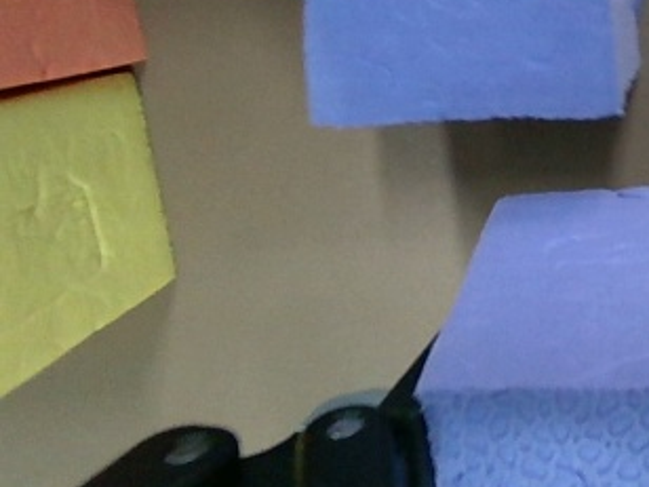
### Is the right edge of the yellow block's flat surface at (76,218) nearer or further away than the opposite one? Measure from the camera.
further away

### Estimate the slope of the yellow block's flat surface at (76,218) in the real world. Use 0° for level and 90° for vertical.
90°

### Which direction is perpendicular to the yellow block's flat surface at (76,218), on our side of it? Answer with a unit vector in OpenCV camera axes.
(0.91, -0.03, -0.42)

